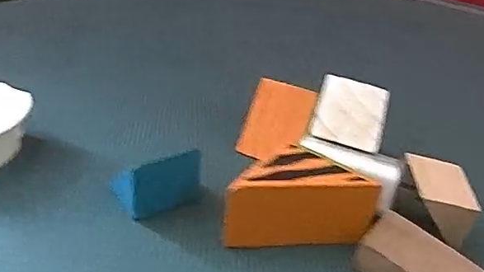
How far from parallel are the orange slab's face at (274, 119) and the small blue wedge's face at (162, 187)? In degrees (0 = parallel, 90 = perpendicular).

73 degrees

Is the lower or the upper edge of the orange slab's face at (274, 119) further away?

upper

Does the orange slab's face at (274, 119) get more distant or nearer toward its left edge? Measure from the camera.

more distant

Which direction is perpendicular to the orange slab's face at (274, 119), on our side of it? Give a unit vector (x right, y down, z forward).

x=-0.28, y=-0.31, z=-0.91

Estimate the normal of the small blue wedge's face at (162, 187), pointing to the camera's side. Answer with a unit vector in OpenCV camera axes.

x=0.58, y=0.47, z=-0.66

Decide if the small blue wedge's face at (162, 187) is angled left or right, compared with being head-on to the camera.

right

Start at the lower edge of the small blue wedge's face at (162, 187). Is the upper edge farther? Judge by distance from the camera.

no

